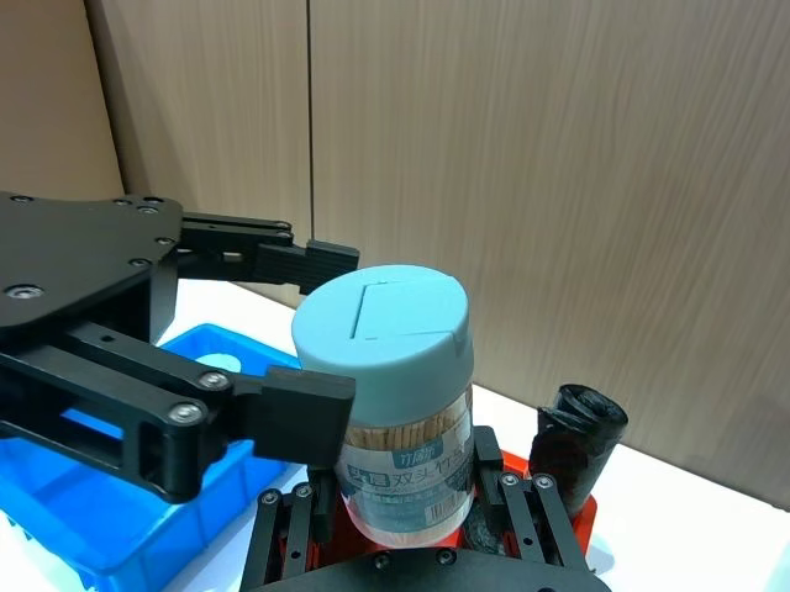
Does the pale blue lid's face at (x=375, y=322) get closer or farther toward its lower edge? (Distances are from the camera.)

Closer

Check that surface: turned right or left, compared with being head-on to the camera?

Left

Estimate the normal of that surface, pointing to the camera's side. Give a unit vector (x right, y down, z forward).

(-0.09, -0.84, -0.53)

